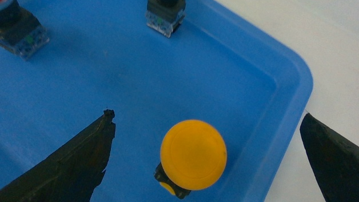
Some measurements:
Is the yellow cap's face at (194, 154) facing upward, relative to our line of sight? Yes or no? yes
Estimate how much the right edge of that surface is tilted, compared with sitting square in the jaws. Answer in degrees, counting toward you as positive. -9
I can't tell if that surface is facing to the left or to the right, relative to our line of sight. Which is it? to the right
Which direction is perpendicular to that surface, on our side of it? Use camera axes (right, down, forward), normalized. x=0.13, y=-0.37, z=-0.92
